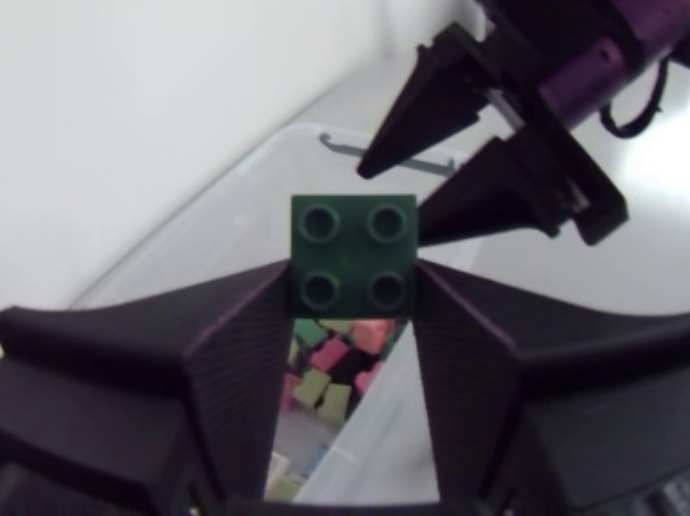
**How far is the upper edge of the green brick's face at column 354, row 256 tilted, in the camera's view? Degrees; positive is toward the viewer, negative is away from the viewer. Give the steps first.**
Normal (right, down, forward): (0.02, 0.08, -1.00)
Result: 4

